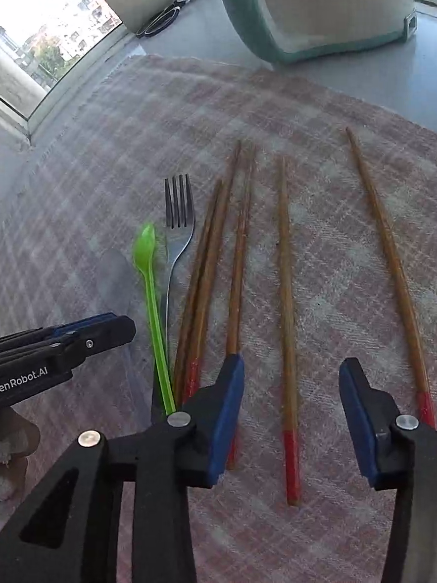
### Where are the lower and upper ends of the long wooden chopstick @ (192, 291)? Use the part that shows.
(174, 406) and (219, 178)

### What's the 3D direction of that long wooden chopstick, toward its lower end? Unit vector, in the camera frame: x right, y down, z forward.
[-0.18, 0.97, -0.15]

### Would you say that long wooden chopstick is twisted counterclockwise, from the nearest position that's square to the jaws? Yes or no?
No.

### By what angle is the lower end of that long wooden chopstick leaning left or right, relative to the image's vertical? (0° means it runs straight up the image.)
Left by 11 degrees.

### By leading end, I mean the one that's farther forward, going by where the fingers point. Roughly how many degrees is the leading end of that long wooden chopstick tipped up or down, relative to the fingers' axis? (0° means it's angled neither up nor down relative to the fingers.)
Up by 63 degrees.

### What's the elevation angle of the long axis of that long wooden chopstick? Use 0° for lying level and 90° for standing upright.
1 degree.

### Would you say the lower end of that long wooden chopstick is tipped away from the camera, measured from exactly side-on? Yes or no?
No.

